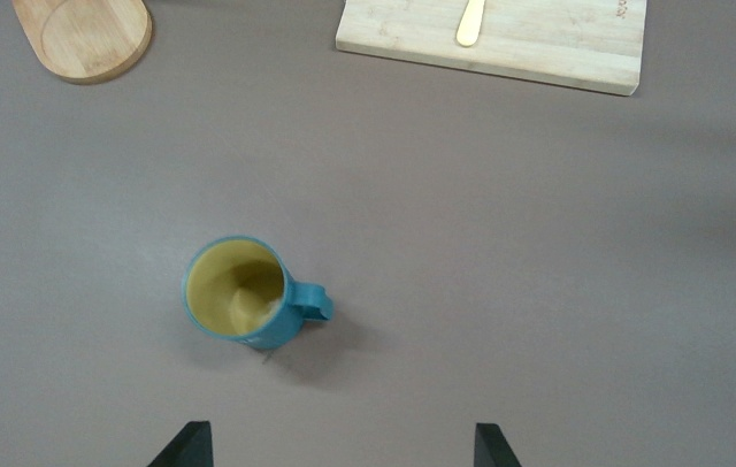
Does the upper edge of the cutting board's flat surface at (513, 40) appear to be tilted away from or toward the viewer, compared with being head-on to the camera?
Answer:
away from the viewer
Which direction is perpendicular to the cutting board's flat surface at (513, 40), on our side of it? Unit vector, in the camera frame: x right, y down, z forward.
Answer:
(-0.06, -0.35, -0.94)
